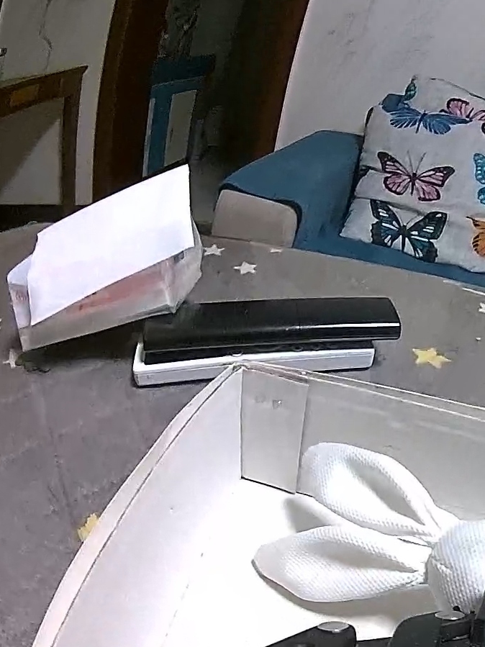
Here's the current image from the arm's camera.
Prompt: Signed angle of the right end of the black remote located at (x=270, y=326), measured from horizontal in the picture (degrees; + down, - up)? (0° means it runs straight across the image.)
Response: -5

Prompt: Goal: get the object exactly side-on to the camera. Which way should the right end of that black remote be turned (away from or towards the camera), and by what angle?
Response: turn it 5° towards the camera

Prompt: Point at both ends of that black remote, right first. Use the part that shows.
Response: (x=401, y=318) and (x=142, y=340)

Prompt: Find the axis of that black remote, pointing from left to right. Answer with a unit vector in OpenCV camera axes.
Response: (1.00, -0.06, 0.03)

